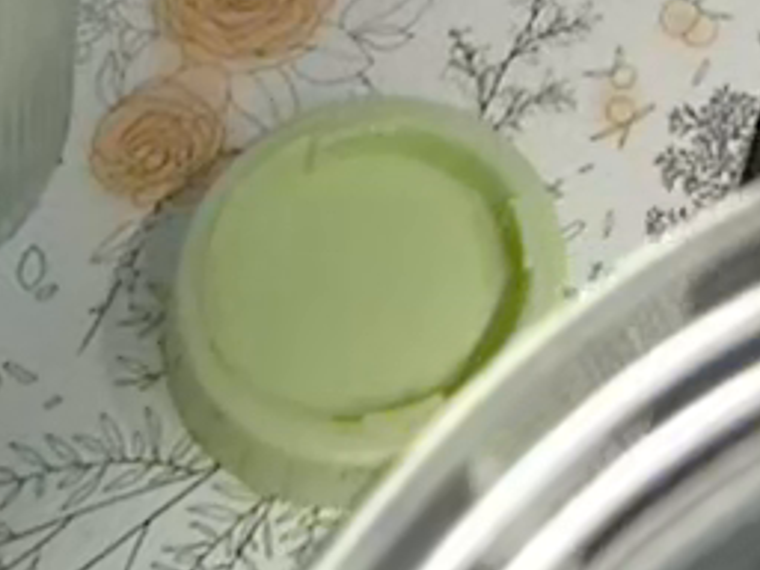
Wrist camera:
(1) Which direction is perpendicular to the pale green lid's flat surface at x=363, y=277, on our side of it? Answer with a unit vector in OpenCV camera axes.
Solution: (0.13, -0.47, -0.87)
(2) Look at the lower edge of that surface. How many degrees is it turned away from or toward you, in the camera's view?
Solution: toward by 28°
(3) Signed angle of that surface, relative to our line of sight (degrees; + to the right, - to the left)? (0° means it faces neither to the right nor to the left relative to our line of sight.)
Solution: 8
